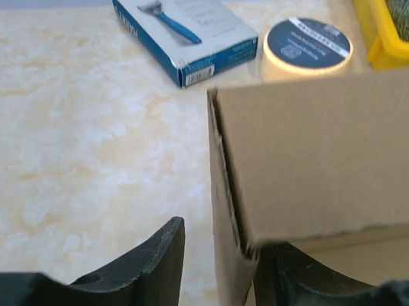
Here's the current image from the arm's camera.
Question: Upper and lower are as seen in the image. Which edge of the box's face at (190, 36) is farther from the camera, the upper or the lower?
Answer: Upper

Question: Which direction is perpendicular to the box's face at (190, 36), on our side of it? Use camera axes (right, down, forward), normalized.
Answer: (-0.05, -0.59, -0.81)

